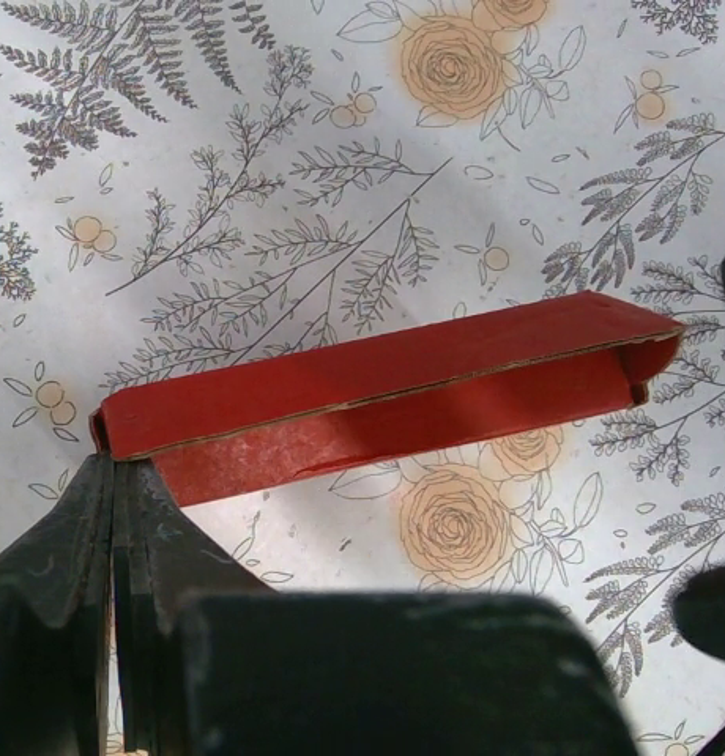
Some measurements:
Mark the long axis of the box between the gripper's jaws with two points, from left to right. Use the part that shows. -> (97,460) and (683,333)
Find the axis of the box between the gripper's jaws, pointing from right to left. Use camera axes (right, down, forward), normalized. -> [-0.91, 0.20, -0.35]
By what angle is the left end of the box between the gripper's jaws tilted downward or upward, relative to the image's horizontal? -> 12° downward
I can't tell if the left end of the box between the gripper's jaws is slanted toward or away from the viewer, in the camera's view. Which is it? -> Toward the viewer
